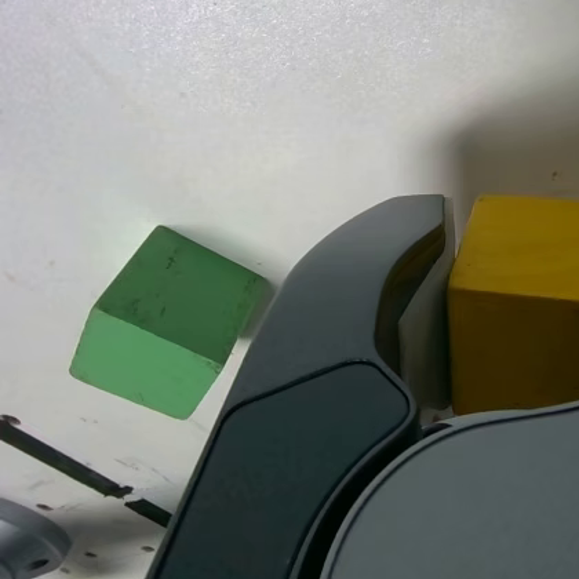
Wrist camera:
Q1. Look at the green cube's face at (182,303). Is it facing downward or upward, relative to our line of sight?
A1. up

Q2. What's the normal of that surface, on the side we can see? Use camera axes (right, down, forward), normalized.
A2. x=0.40, y=-0.53, z=-0.75

